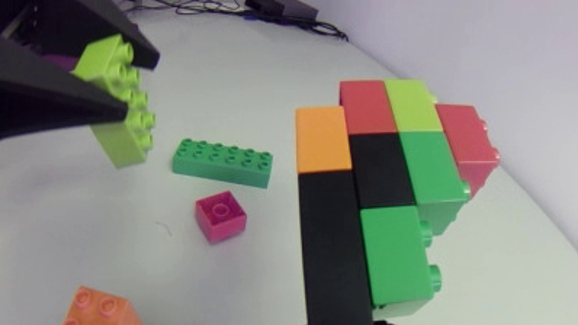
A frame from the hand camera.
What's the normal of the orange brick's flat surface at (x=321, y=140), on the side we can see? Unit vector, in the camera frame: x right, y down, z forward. [-0.14, -0.57, -0.81]
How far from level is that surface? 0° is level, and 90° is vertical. 27 deg
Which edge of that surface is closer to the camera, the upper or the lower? lower
